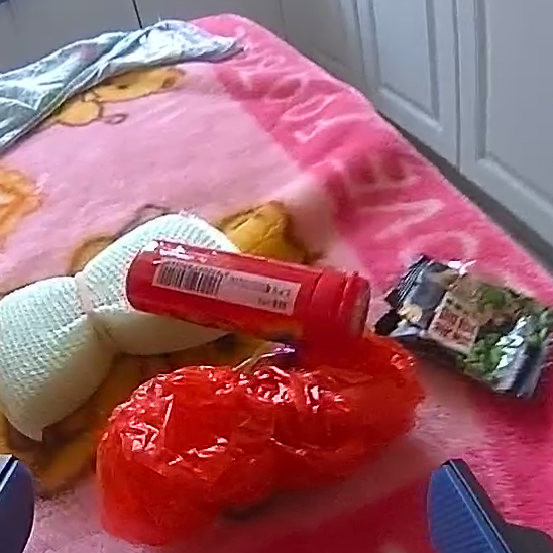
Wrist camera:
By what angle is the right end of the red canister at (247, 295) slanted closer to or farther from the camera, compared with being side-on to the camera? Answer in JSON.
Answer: {"direction": "closer", "degrees": 23}
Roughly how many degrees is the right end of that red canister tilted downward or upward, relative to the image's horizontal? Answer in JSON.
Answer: {"direction": "down", "degrees": 11}
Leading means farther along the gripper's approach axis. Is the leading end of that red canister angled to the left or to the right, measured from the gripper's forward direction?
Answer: Left
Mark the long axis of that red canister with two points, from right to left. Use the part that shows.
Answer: (366, 319) and (127, 272)
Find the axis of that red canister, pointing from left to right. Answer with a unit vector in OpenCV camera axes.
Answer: [0.93, 0.17, -0.33]
